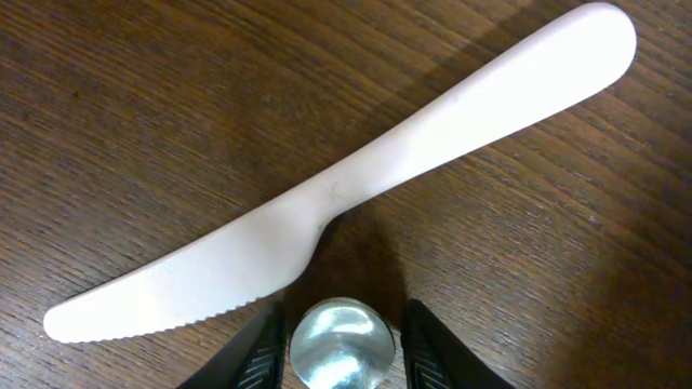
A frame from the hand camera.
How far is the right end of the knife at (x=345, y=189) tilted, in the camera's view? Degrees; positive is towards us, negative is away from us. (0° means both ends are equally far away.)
4
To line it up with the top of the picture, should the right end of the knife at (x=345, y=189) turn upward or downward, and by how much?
turn it 31° down
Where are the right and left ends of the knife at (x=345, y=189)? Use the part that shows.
(x=628, y=17) and (x=64, y=362)
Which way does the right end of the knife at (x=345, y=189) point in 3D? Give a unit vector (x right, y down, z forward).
[0.85, -0.52, -0.04]
